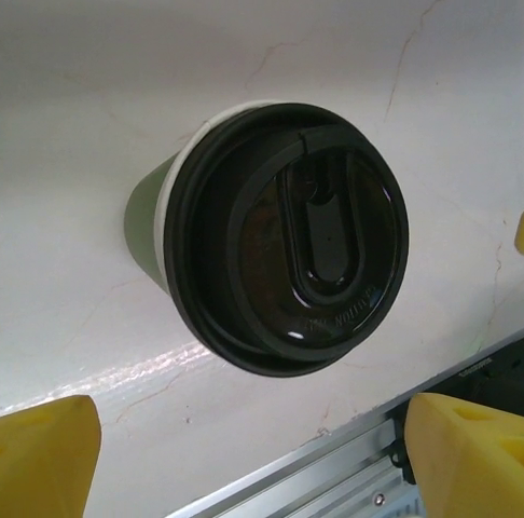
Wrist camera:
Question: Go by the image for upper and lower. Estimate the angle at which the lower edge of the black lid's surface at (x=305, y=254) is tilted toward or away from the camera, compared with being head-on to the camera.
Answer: Away from the camera by 6°

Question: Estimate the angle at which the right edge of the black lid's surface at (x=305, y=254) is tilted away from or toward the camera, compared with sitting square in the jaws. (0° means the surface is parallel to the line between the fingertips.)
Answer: Away from the camera by 30°

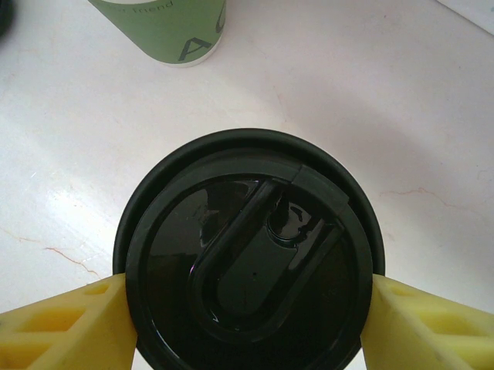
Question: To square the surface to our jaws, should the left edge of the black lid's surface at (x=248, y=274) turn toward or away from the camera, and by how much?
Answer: 0°

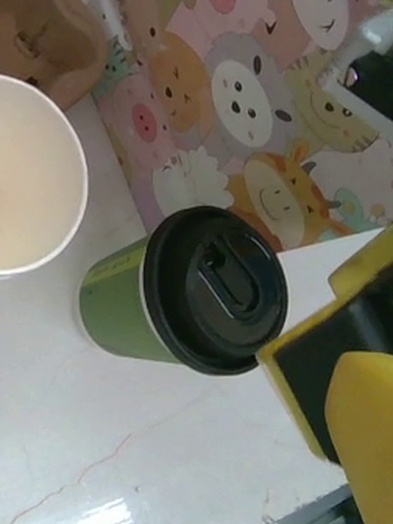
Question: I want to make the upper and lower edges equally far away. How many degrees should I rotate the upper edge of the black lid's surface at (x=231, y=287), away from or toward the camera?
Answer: Turn it toward the camera by 12°

